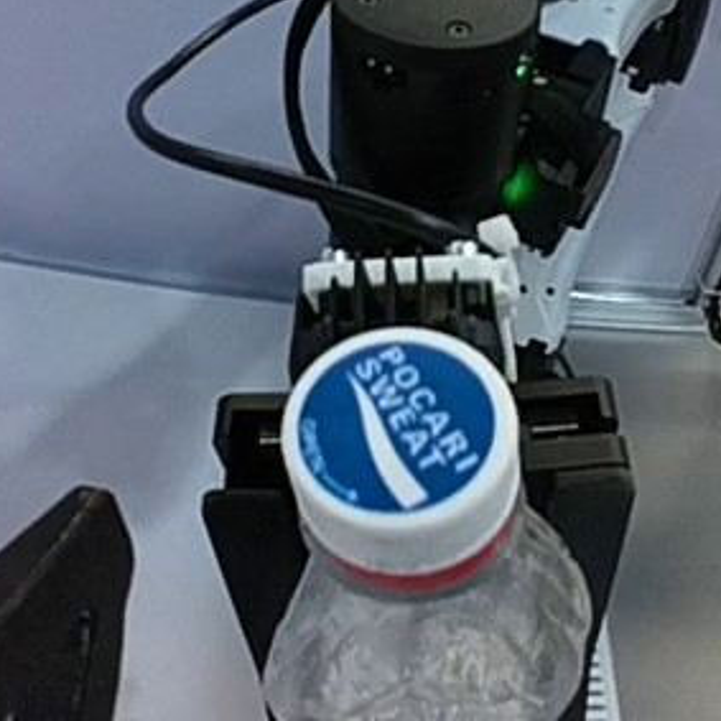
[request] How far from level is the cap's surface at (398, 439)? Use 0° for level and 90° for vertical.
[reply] 25°.
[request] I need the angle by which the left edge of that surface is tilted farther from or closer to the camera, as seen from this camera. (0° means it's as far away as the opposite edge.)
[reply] Farther by 4°.
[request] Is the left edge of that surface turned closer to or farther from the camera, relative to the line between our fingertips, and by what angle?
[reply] Farther by 2°.
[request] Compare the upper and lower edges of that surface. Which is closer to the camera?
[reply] Lower.
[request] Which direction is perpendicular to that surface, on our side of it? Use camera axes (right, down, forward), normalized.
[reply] [-0.11, -0.34, -0.94]
